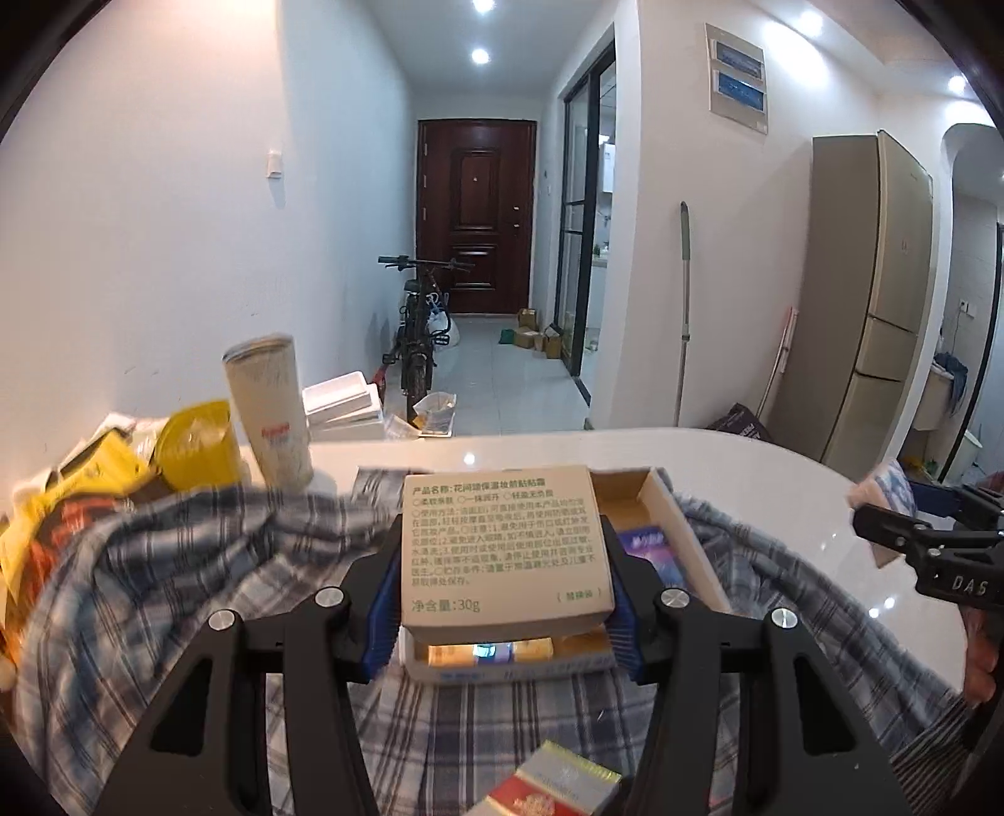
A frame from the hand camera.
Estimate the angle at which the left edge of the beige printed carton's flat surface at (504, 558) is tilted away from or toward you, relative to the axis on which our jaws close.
1 degree away from me
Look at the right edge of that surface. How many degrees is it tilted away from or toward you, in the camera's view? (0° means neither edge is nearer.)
0 degrees
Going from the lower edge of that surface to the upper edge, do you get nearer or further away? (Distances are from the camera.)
further away
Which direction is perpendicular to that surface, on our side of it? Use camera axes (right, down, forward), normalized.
x=-0.01, y=-0.64, z=-0.77
